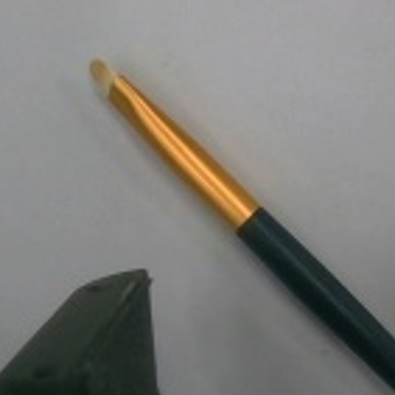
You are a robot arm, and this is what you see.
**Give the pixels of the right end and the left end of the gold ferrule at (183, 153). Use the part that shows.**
(249, 217) and (110, 82)

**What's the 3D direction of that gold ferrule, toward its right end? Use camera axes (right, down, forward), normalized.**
(0.72, 0.68, -0.14)

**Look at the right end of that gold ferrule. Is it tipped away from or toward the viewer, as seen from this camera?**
Toward

